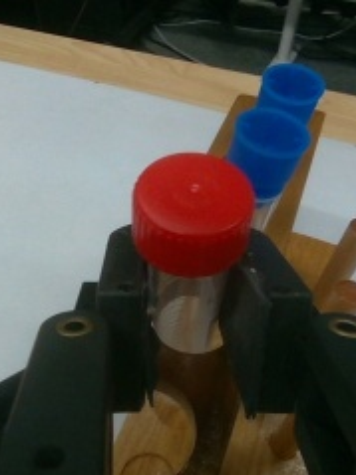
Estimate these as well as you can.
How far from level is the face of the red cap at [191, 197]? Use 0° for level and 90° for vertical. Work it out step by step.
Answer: Normal (right, down, forward): x=-0.01, y=-0.61, z=-0.79
Up: x=0.04, y=-0.65, z=-0.76
Result: 4 degrees
